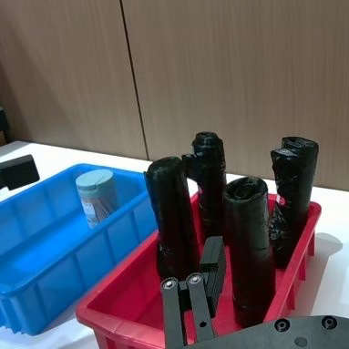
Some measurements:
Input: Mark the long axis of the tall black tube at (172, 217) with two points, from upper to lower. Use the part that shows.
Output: (162, 158) and (182, 279)
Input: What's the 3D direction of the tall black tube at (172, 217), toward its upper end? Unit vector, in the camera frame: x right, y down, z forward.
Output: [-0.15, -0.90, -0.40]
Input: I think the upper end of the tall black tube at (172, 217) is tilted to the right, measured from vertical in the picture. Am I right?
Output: no
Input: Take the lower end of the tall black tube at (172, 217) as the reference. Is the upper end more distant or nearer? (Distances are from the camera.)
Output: nearer
